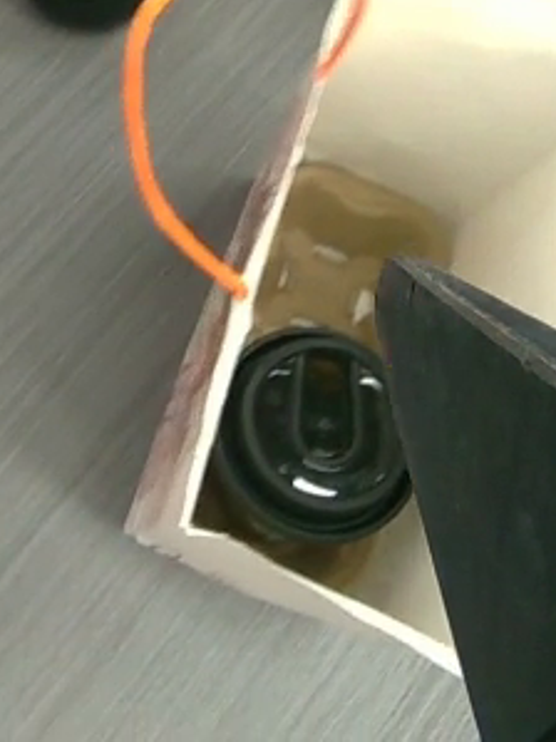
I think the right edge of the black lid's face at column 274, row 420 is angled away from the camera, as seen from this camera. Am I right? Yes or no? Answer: yes
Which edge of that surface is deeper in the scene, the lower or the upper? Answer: upper
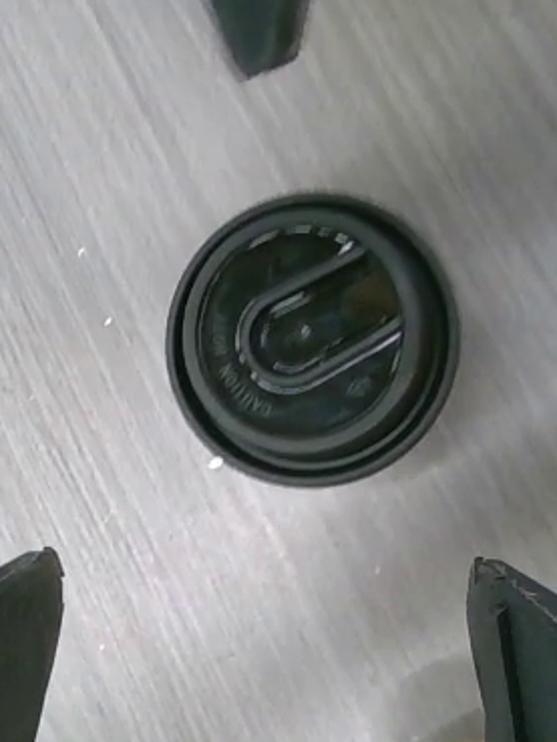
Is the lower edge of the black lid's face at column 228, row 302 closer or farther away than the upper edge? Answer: closer
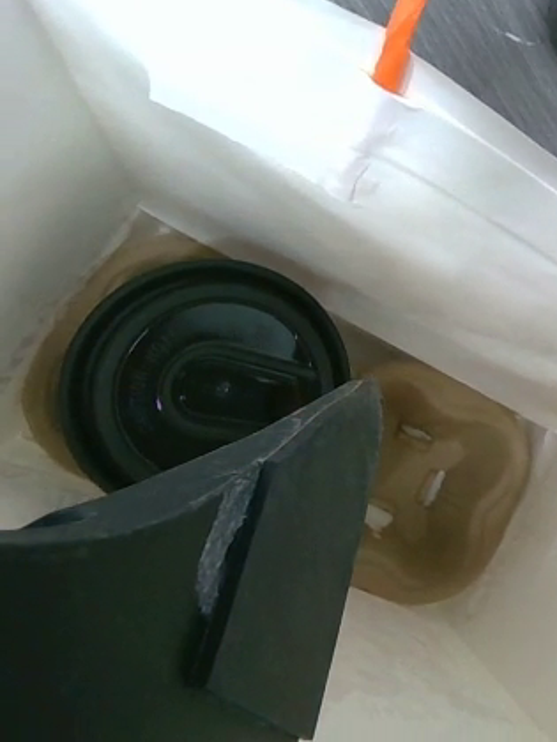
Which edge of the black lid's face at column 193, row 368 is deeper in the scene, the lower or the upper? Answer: lower
